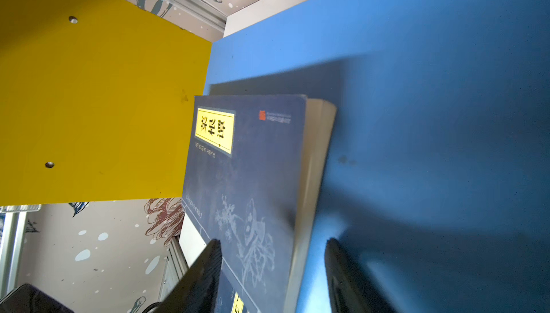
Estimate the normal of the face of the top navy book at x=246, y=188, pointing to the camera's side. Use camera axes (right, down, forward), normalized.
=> (-0.75, -0.02, -0.66)
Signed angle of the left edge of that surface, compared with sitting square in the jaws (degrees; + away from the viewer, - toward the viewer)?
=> 50
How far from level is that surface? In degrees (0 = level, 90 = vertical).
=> 2 degrees.
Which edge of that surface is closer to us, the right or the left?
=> Right.
